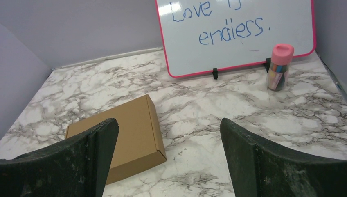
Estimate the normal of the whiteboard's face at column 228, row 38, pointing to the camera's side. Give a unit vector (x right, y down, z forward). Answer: x=-0.26, y=0.18, z=-0.95
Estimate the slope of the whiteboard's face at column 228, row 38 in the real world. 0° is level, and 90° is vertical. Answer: 49°
